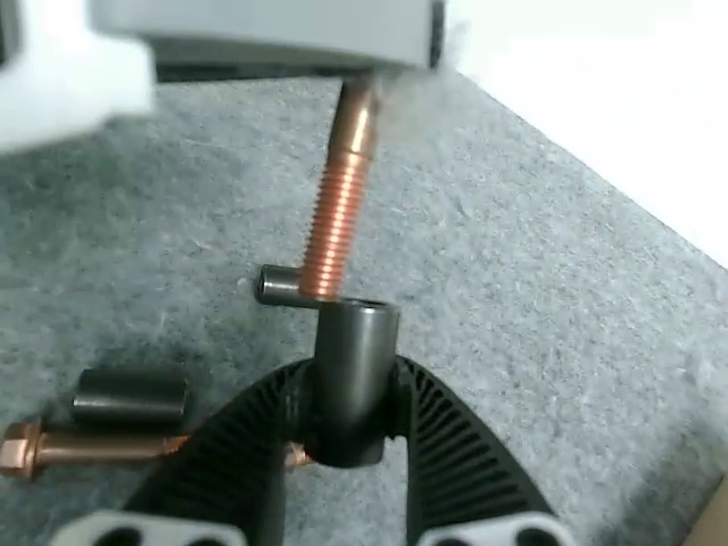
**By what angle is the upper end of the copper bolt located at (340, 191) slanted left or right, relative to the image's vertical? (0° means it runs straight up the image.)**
12 degrees right

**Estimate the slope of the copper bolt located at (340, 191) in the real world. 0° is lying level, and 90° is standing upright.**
48 degrees

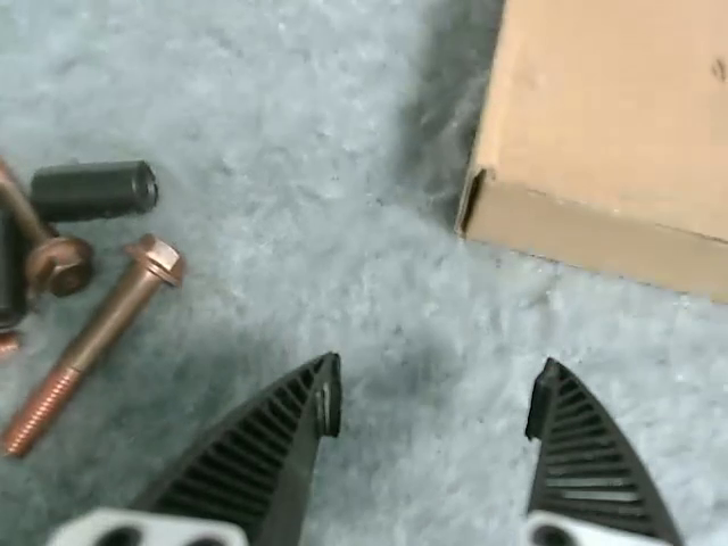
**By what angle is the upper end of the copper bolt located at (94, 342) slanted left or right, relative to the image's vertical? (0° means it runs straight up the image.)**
38 degrees right

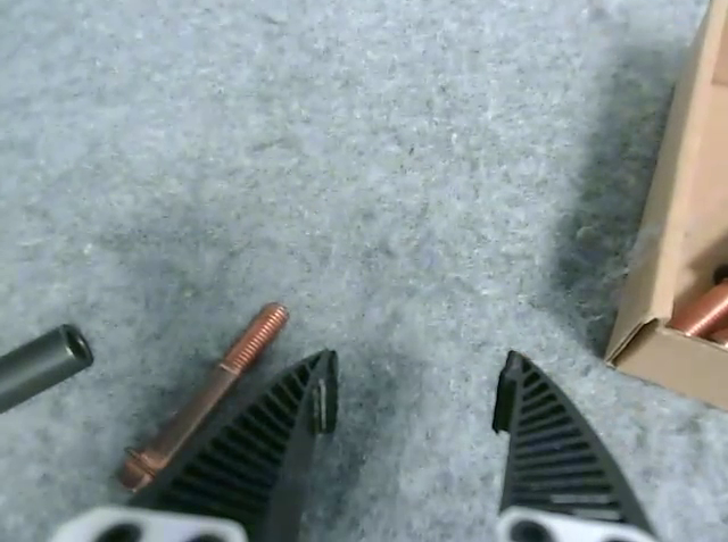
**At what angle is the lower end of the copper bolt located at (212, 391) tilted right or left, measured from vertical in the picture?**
40 degrees left

